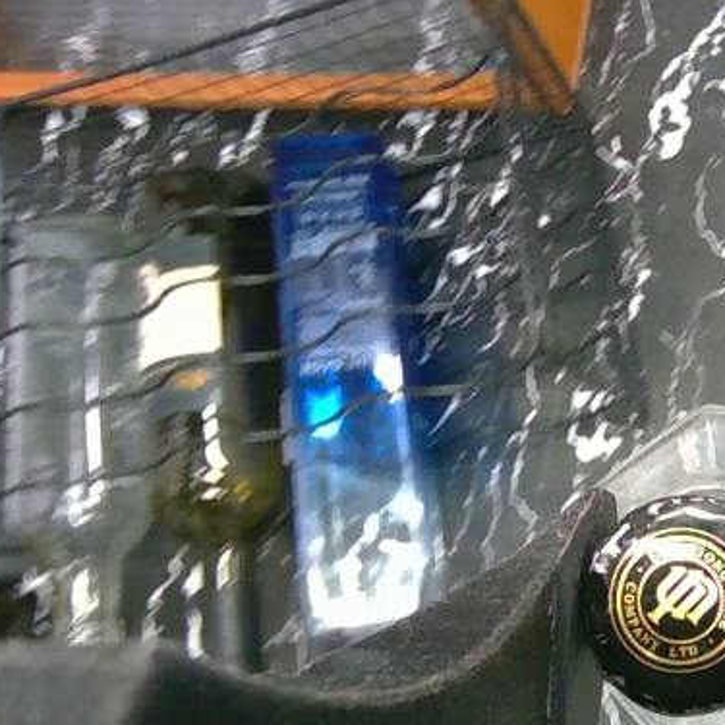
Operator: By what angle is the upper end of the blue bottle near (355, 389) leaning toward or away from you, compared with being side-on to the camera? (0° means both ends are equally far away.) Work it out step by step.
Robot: Ends: upper (339, 132); lower (373, 639)
Axis, lower to upper (right, down, forward): [-0.05, -0.94, 0.33]
Result: 19° away from me
